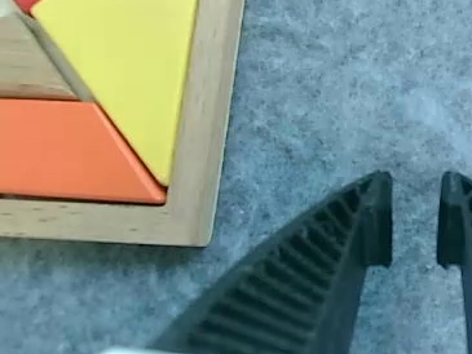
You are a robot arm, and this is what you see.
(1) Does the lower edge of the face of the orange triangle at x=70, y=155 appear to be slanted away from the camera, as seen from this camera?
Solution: No.
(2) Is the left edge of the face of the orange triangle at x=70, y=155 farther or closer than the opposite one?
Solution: Farther.
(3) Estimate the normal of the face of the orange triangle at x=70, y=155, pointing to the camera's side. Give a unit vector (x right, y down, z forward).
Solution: x=-0.39, y=-0.13, z=-0.91
